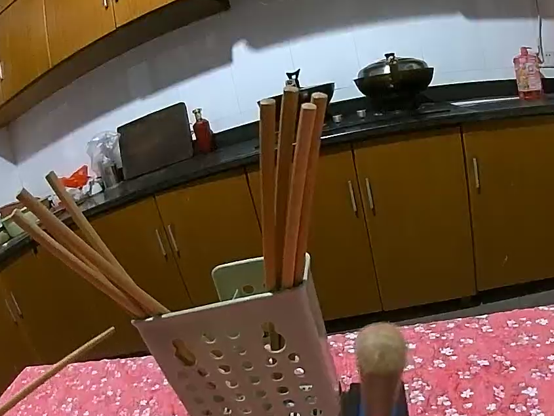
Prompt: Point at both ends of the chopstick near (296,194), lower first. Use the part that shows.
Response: (286,286) and (310,102)

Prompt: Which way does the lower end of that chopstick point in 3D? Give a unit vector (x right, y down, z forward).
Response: [-0.06, 0.79, 0.61]

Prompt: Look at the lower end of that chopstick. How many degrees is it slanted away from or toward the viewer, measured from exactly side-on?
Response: 38° away

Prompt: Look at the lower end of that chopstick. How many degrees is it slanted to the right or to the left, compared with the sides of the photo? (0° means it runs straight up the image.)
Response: 8° left

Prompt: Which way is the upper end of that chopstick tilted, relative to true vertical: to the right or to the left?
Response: right

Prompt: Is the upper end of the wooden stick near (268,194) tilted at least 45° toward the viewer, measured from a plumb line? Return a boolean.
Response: false

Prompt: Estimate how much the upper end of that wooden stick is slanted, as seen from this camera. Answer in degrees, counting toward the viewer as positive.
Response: 36

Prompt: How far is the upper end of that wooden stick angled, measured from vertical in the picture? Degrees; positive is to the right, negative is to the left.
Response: 0

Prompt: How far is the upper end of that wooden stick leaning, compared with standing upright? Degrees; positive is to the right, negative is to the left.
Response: 12

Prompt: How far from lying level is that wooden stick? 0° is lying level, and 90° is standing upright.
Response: 64°

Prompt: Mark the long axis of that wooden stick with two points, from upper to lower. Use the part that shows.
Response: (270,98) and (271,290)

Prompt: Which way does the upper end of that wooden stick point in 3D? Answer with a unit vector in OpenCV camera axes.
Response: [-0.01, -0.81, -0.59]

